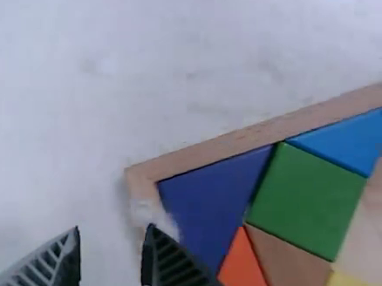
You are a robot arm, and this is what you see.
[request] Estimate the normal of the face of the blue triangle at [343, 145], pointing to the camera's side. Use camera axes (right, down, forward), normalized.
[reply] (0.18, -0.31, -0.93)
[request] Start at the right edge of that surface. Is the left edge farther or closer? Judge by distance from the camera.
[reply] Closer
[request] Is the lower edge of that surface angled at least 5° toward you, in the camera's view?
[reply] Yes
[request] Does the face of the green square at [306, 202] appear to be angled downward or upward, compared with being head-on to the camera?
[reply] Upward
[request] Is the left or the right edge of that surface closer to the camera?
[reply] The left edge
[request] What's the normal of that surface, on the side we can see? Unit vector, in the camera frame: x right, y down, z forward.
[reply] (0.18, -0.29, -0.94)
